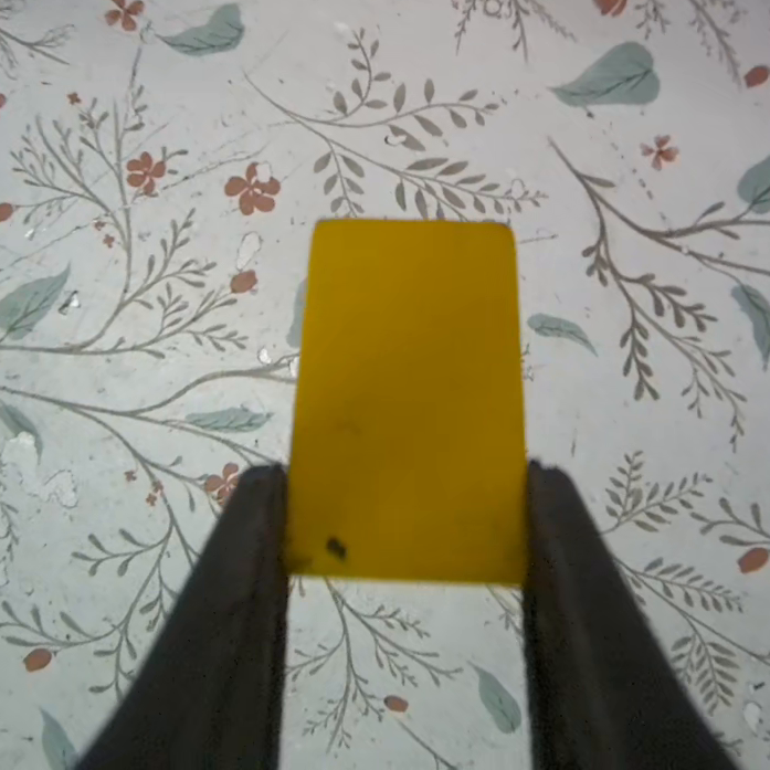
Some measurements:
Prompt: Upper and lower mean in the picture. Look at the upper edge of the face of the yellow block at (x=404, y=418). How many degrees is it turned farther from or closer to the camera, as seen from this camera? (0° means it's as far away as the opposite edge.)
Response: Farther by 4 degrees.

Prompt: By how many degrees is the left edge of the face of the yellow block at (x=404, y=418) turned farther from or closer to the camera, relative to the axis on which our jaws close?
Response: Farther by 2 degrees.

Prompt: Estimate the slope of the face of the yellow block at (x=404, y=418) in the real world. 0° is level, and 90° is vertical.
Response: 31 degrees.

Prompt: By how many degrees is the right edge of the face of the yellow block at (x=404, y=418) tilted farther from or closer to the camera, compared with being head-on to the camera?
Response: Closer by 1 degree.

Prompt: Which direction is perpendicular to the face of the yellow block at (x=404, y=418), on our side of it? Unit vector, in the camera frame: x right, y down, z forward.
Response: x=-0.05, y=-0.11, z=-0.99

